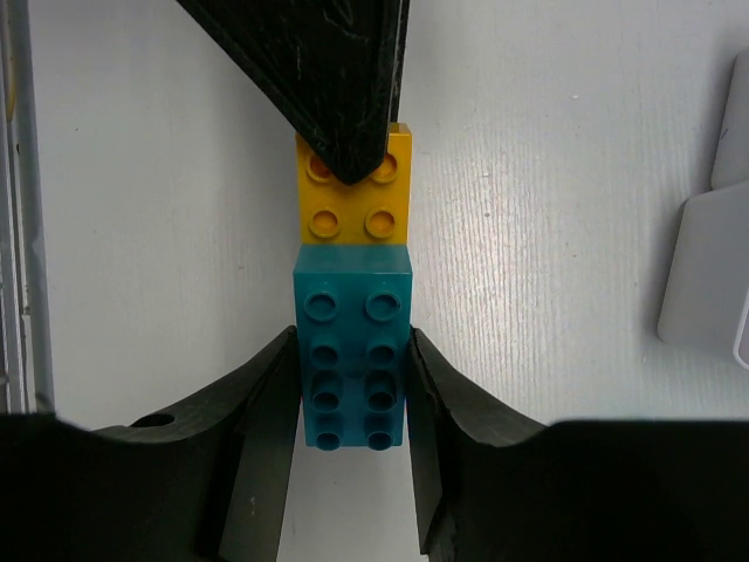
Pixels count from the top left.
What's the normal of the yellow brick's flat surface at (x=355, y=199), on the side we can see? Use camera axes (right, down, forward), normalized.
x=-0.02, y=0.46, z=-0.89
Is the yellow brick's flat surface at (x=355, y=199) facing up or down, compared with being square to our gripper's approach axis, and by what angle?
23° up
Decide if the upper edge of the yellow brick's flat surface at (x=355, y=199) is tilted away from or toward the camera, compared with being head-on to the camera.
Toward the camera
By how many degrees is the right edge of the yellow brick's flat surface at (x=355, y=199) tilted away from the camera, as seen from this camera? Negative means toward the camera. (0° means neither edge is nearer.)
-4
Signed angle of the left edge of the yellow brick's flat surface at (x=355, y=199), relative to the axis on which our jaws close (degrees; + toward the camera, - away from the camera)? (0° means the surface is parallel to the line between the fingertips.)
-1
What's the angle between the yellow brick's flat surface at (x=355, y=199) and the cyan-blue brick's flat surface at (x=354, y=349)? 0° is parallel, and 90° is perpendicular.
3°
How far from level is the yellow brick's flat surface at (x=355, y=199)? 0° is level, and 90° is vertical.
28°
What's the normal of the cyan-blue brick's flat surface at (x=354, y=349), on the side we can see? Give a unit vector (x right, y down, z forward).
x=-0.01, y=0.42, z=-0.91
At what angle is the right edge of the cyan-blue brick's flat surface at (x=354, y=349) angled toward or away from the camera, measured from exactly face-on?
3° toward the camera
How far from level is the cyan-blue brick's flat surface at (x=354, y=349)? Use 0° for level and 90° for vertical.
25°
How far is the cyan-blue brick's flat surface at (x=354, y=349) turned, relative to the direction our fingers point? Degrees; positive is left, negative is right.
0
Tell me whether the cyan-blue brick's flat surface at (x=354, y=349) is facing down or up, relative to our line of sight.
Down
